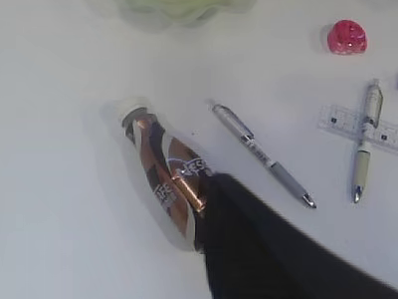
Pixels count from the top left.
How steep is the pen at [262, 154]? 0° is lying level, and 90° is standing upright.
1 degree
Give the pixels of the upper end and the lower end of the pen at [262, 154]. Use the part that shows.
[214, 104] and [314, 209]
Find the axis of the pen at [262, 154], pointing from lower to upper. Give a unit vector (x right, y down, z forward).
(-0.63, -0.75, 0.20)
